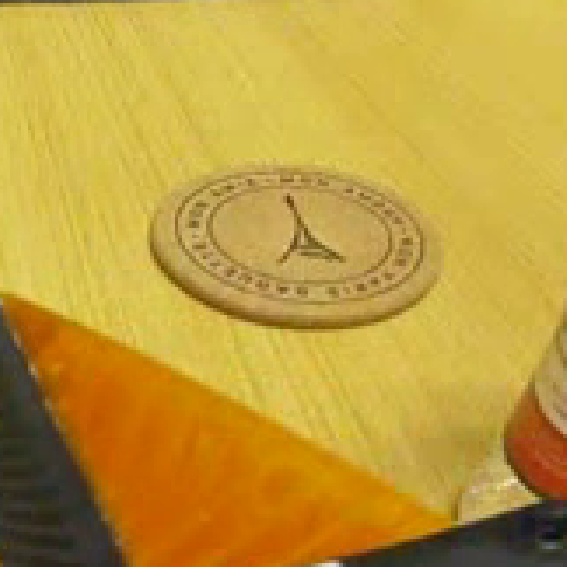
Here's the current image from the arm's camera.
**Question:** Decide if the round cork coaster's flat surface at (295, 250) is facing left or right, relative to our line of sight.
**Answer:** right

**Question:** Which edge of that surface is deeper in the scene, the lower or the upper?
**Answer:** upper

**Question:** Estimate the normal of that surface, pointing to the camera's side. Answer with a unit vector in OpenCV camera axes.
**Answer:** (0.19, -0.78, -0.60)

